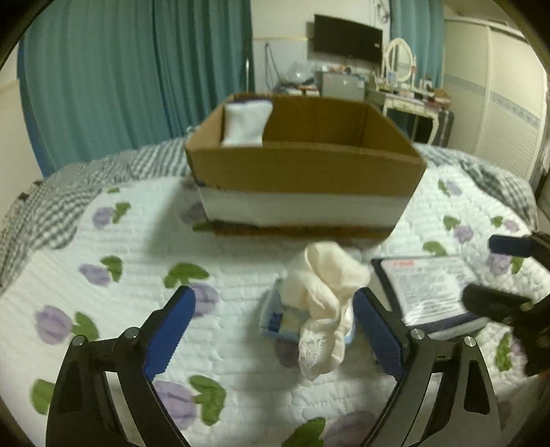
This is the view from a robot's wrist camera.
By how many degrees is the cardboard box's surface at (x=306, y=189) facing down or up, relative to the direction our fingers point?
Down by 34°
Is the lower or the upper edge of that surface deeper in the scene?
The lower edge
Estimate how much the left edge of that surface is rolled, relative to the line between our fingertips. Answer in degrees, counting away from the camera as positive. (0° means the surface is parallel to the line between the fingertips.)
1
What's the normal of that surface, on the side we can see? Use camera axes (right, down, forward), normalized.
[0.00, 0.73, -0.68]
